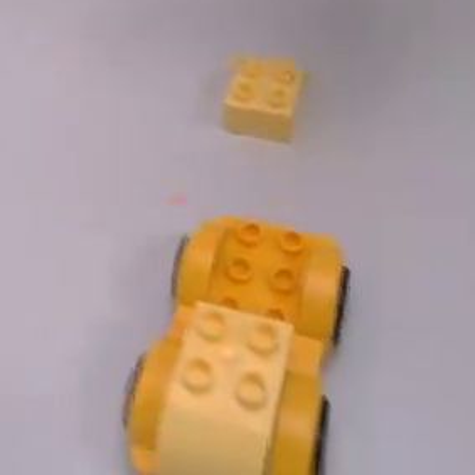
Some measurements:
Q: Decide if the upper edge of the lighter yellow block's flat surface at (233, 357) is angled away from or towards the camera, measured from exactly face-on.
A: away
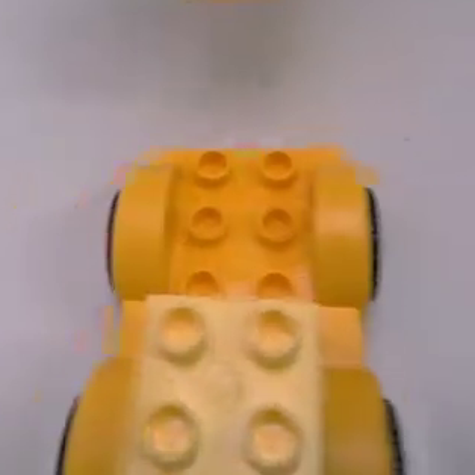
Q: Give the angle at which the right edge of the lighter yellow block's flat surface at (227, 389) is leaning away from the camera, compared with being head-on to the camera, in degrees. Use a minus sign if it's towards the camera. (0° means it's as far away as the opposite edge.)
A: -4
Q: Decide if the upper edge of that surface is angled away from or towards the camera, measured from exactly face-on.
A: away
